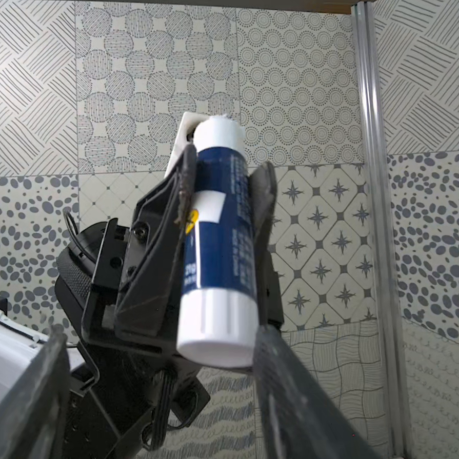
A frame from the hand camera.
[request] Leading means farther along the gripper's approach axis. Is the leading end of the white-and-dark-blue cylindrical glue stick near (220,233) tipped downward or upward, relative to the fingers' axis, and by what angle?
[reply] 23 deg up
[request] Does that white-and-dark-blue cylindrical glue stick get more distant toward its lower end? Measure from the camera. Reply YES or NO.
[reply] NO
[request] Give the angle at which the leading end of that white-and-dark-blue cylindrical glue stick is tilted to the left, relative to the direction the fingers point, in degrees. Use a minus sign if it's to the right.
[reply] -6
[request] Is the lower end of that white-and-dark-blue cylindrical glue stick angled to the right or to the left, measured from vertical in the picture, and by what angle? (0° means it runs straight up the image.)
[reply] 0 deg
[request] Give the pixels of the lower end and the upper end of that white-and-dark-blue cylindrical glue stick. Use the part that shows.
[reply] (221,367) and (220,116)
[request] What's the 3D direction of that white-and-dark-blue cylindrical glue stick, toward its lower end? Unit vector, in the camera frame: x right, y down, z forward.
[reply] [0.00, 0.87, -0.49]
